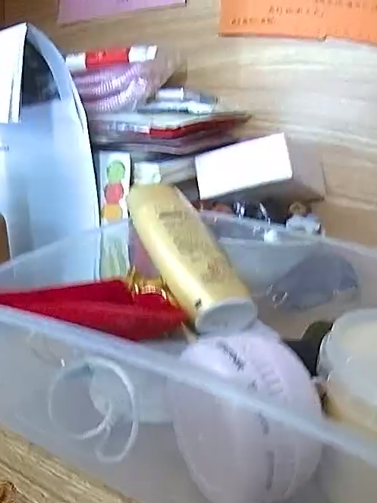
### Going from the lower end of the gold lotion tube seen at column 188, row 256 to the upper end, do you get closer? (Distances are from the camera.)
no

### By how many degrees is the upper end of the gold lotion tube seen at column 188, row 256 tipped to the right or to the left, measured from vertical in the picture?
31° left

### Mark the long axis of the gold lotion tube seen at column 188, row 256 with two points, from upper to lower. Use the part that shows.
column 141, row 182 and column 233, row 334

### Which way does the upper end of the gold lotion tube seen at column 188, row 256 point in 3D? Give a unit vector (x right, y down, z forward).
x=-0.40, y=-0.69, z=0.61

